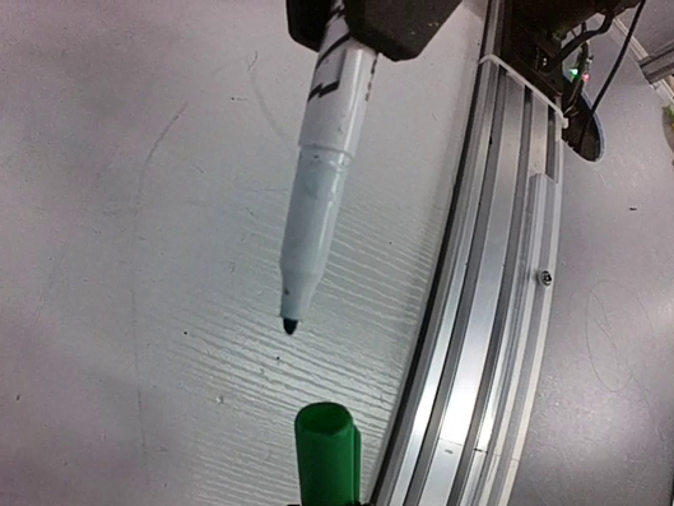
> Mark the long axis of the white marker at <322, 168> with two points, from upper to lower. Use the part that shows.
<359, 4> and <289, 333>
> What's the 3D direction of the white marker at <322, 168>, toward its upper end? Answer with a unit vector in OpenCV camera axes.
(0.21, -0.97, -0.13)
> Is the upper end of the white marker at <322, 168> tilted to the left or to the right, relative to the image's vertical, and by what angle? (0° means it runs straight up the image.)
12 degrees to the right
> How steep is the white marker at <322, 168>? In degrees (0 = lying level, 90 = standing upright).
25 degrees
